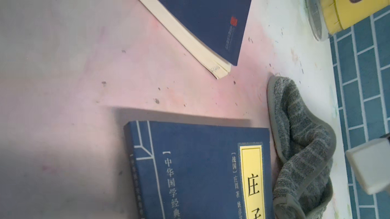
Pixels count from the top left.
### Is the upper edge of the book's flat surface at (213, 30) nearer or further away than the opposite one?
further away

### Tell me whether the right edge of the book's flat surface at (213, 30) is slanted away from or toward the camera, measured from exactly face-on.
away

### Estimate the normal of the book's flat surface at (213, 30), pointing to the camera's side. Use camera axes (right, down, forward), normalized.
(0.49, -0.34, -0.80)

